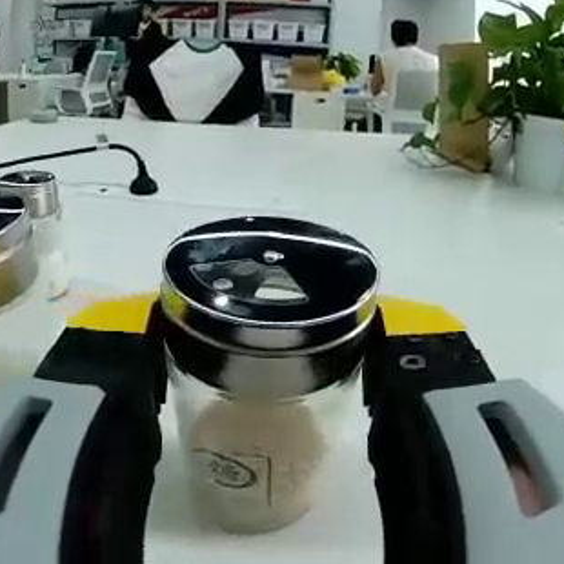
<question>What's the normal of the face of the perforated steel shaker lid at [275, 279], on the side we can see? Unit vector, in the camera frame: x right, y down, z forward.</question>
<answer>(0.07, -0.77, -0.64)</answer>
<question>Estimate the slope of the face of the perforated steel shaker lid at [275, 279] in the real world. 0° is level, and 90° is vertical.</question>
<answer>8°</answer>
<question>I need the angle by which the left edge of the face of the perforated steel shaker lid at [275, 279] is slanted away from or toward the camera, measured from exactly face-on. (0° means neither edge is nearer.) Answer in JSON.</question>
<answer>{"direction": "toward", "degrees": 6}</answer>
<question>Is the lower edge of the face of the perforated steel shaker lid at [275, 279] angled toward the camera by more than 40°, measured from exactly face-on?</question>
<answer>yep</answer>
